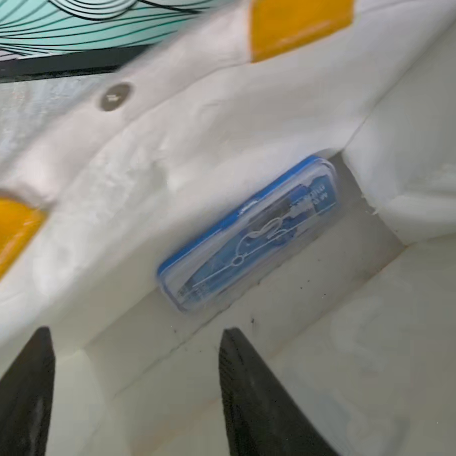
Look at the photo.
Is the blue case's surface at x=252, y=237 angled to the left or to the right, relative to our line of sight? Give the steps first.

Normal (right, down, forward): x=0.48, y=0.52, z=-0.71
Result: to the right

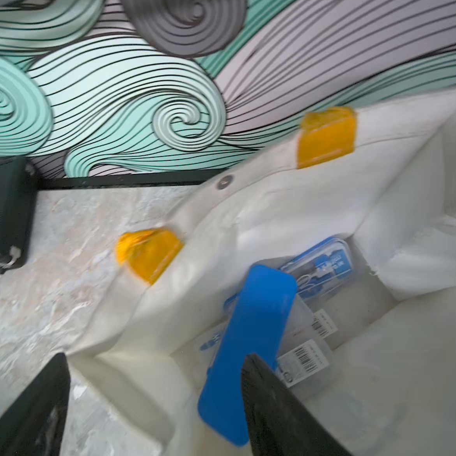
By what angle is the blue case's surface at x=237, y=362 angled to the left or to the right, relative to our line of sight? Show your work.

Normal (right, down, forward): x=0.00, y=-0.47, z=-0.88
Result: to the right by 2 degrees

